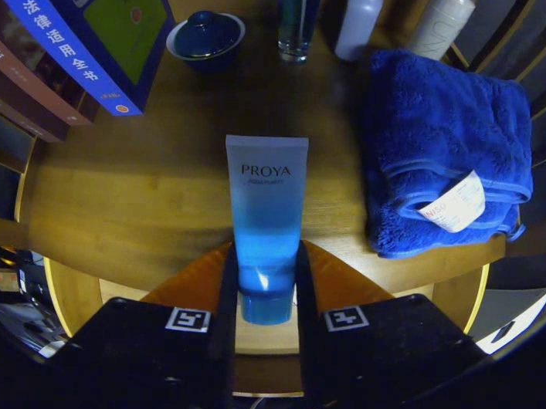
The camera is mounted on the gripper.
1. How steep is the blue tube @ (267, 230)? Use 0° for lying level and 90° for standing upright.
27 deg
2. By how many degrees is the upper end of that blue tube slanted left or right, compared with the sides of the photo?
1 deg right
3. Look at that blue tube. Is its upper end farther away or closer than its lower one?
closer
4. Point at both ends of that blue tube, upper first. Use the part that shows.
(269, 135) and (265, 324)
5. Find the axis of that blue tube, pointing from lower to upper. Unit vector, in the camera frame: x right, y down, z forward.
[0.02, -0.94, -0.35]
